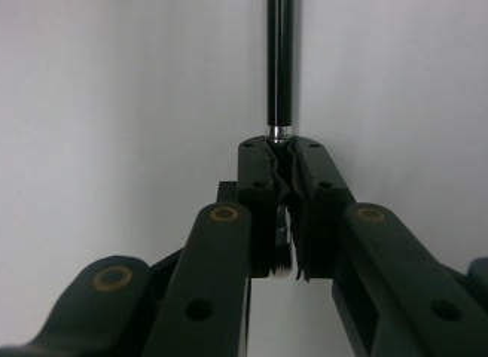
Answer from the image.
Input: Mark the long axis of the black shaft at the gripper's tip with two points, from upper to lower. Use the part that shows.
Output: column 279, row 0 and column 279, row 125
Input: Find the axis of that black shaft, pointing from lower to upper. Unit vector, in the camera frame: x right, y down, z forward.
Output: [-0.03, -0.97, -0.25]
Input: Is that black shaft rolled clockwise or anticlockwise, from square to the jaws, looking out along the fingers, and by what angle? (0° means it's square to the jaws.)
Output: 1° anticlockwise
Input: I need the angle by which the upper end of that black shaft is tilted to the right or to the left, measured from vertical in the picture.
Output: 0°
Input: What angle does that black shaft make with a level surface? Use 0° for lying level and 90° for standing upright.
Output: 2°
